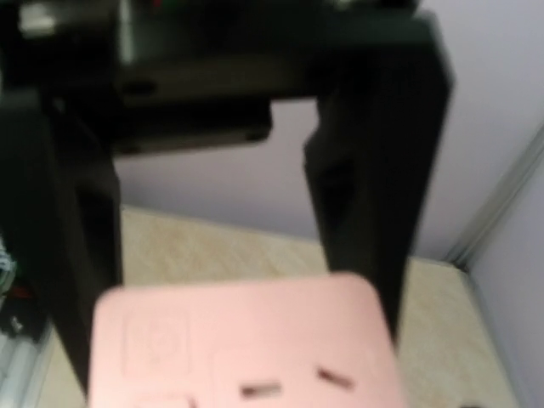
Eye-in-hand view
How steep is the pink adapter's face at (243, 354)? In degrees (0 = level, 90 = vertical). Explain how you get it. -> Normal (right, down, forward): (0.09, -0.60, -0.80)
Up: (0.29, -0.74, -0.60)
Result: 18 degrees
